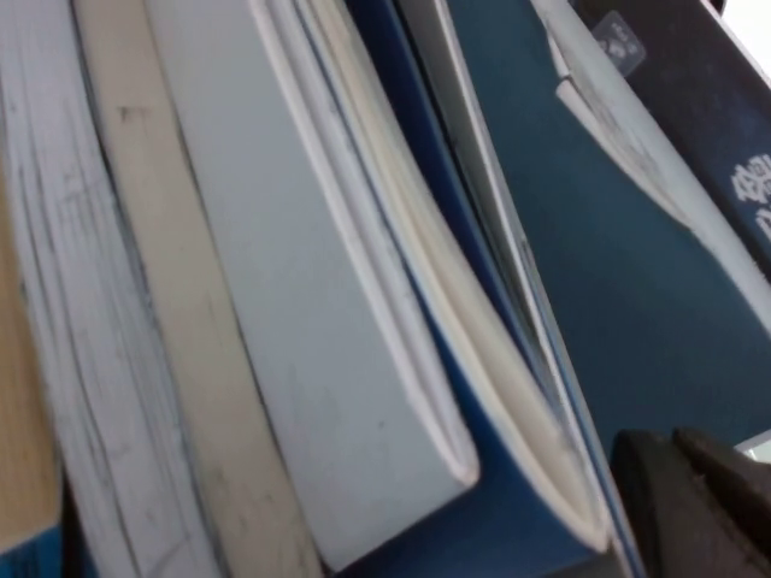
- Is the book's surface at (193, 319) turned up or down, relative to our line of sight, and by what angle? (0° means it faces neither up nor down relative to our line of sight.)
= up by 29 degrees
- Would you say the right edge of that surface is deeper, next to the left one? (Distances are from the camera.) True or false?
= true
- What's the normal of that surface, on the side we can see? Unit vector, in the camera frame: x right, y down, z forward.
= (0.41, -0.51, -0.76)
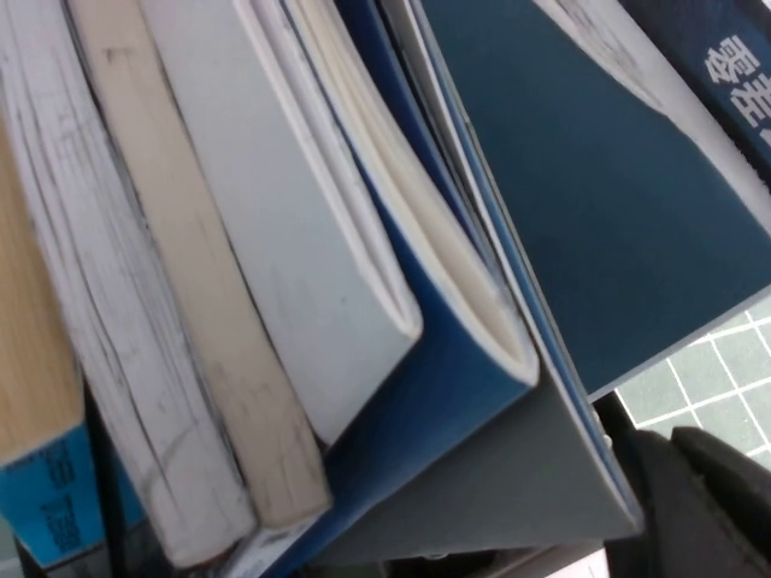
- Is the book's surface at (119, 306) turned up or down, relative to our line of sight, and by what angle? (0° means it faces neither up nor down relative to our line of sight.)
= up by 28 degrees
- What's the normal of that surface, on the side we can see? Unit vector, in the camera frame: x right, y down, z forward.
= (0.32, -0.48, -0.81)
